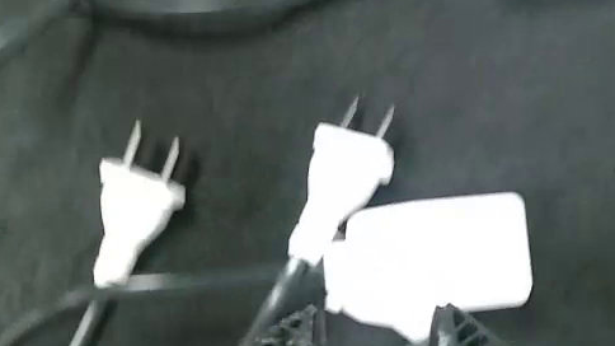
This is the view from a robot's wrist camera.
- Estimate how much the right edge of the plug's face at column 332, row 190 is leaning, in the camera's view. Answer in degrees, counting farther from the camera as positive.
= -6
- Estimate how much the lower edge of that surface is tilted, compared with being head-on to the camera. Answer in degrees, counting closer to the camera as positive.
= 6
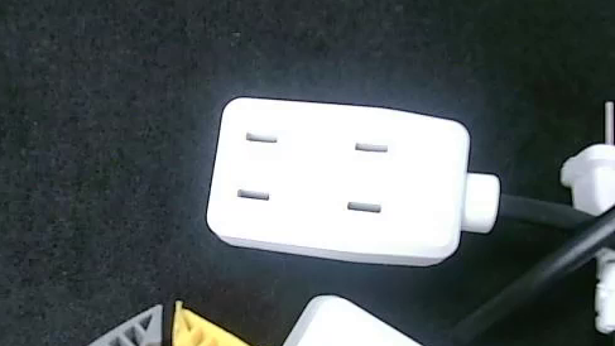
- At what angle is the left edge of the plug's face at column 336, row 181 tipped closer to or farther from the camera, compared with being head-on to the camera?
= 6° closer
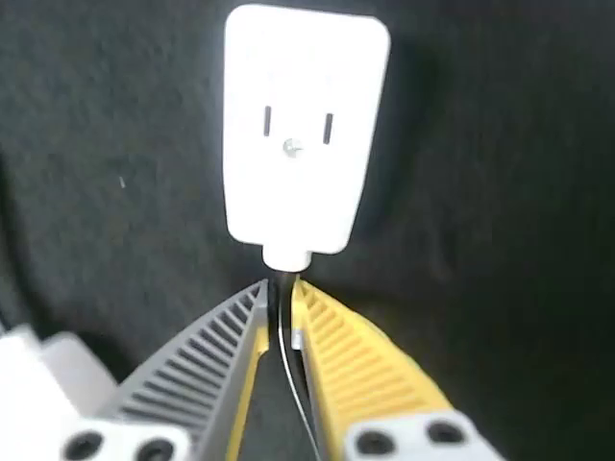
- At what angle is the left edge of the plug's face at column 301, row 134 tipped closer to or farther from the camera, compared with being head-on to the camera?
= 4° farther
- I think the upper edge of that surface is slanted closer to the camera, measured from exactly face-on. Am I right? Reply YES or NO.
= YES
